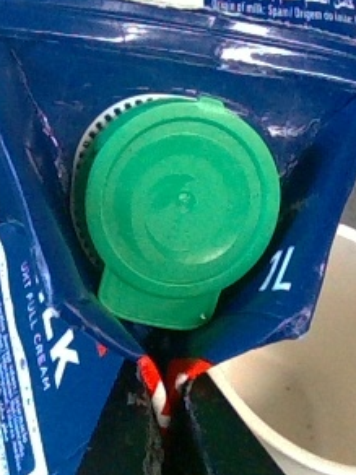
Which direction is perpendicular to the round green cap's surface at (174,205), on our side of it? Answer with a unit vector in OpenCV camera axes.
[0.24, 0.05, -0.97]
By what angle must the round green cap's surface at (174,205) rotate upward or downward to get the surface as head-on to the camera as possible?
0 degrees.
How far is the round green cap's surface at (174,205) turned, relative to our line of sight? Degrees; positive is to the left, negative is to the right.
-14
